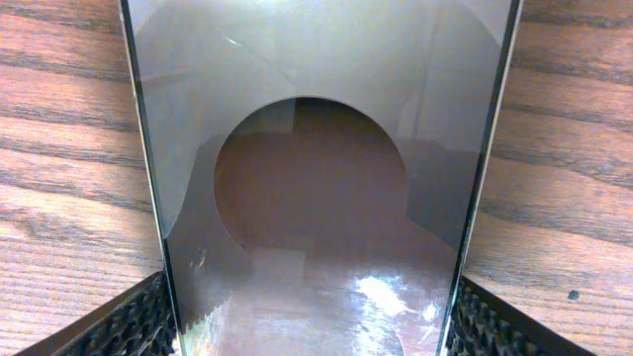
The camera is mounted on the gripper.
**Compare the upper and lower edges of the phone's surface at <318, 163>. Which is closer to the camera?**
the upper edge

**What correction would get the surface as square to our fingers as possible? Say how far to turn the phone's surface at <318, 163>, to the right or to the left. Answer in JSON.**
{"turn": "right", "degrees": 2}

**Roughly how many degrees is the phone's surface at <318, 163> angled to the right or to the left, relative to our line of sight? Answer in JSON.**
{"direction": "left", "degrees": 2}

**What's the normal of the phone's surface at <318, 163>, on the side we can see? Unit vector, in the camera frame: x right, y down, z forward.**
x=-0.04, y=0.37, z=-0.93

